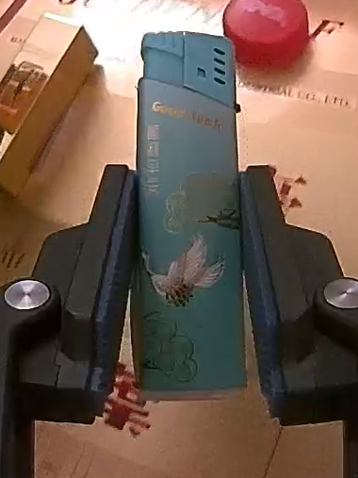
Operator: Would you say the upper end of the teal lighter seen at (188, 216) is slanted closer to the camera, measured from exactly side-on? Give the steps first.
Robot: Ends: upper (186, 31); lower (191, 400)
Axis, lower to upper (right, down, forward): x=-0.01, y=-0.98, z=0.20
Result: nope
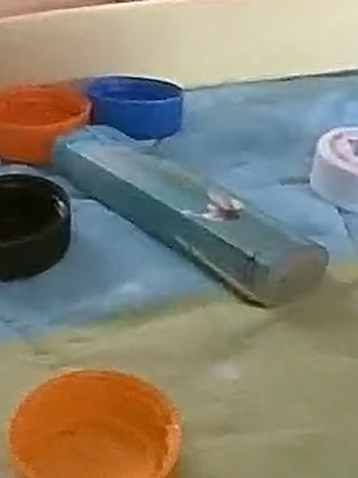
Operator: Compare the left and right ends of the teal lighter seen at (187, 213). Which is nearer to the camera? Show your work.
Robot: Ends: right (312, 293); left (61, 137)
Axis, left to right (right, down, forward): x=0.67, y=0.44, z=-0.59
Result: right
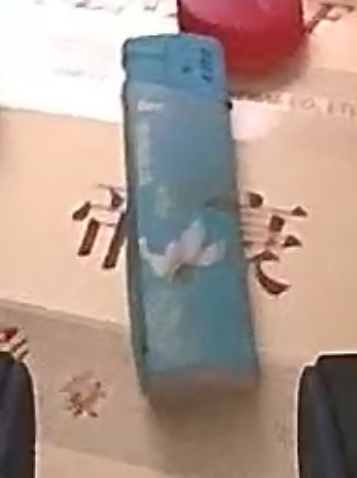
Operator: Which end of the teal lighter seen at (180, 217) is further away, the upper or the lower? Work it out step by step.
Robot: Ends: lower (189, 402); upper (172, 32)
Axis, upper to lower (right, down, forward): x=0.04, y=0.86, z=-0.51
Result: upper
